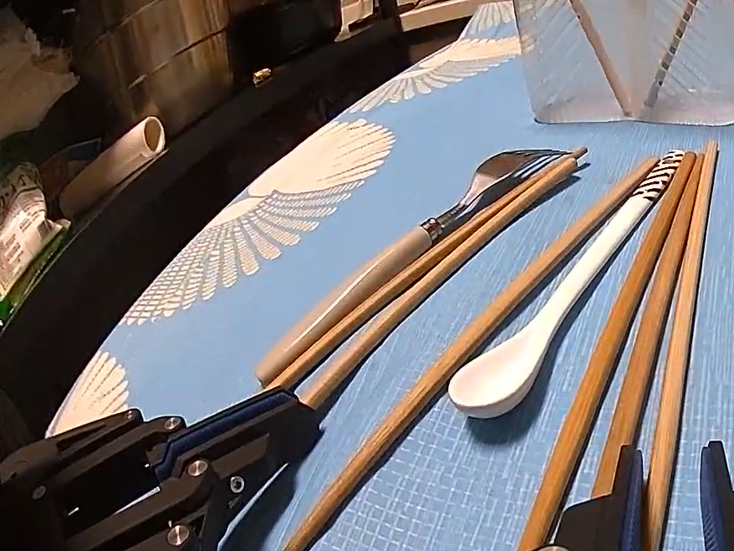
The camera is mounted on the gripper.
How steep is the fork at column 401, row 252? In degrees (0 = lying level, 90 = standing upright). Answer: 1°
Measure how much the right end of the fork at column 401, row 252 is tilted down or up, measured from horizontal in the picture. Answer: Up by 39°
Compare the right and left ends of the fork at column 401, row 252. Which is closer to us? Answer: Left
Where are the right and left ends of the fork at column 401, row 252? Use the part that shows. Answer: column 558, row 139 and column 259, row 381
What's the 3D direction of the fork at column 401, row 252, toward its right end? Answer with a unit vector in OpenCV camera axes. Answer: [0.76, -0.59, 0.28]
